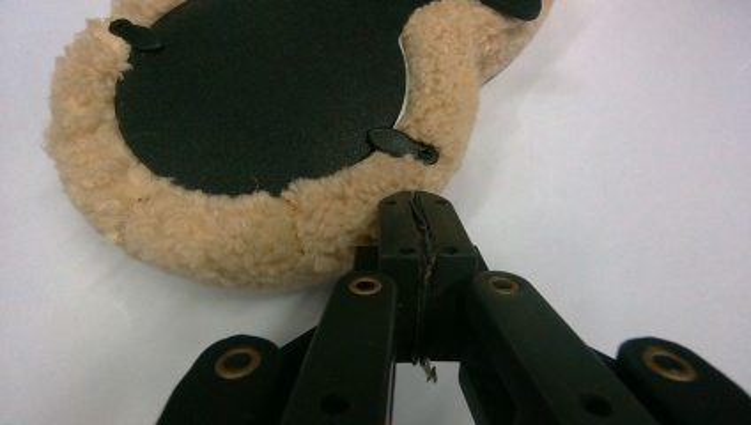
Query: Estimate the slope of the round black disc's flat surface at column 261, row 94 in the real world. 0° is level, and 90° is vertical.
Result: 7 degrees
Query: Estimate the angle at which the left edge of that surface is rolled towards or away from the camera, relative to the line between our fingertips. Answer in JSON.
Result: {"direction": "none", "degrees": 0}
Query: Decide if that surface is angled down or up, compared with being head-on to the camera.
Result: Up
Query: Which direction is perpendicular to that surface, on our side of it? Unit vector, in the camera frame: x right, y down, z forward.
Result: [-0.01, -0.32, -0.95]
